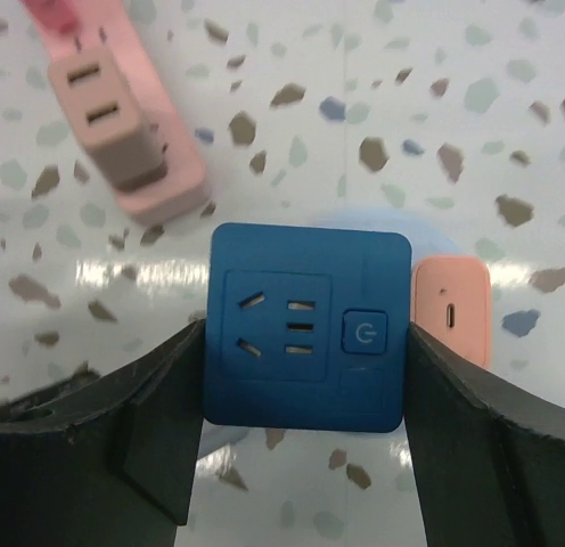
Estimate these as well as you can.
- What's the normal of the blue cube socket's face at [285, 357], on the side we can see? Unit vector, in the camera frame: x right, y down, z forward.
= (-0.06, -0.11, -0.99)
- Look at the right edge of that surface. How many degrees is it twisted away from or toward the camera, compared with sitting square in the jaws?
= 0°
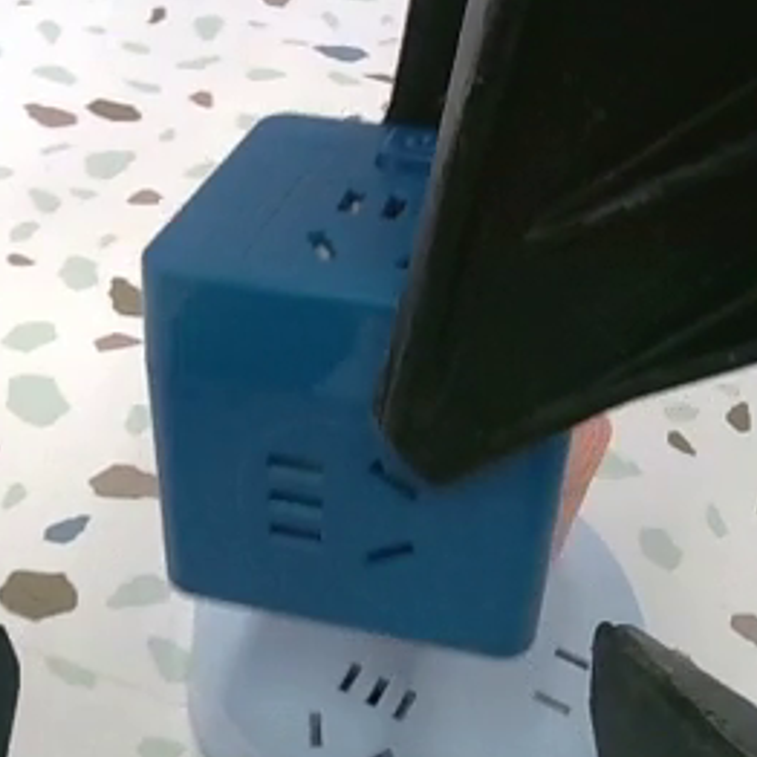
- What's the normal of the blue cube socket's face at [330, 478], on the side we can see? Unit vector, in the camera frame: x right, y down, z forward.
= (-0.19, 0.46, -0.87)
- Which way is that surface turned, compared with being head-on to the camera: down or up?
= down
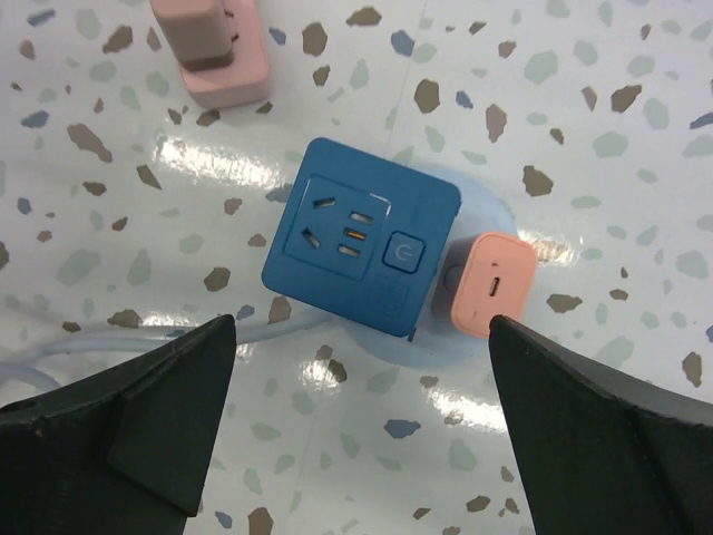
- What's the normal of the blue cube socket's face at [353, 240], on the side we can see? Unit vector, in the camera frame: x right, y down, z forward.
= (-0.04, 0.00, -1.00)
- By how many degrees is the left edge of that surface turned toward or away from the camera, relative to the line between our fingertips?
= away by 1°
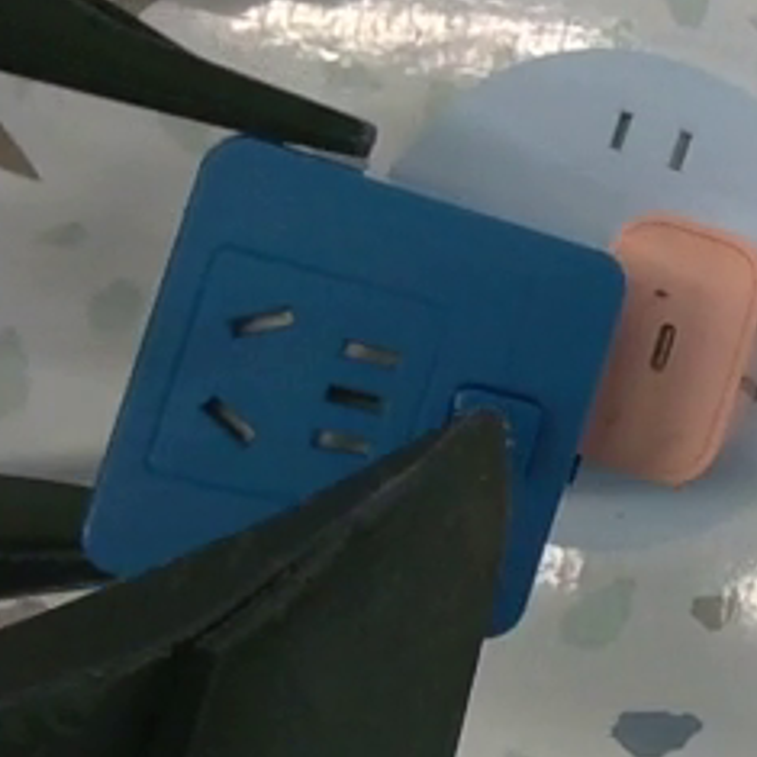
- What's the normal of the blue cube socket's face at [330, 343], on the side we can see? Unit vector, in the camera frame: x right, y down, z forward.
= (0.03, 0.15, -0.99)
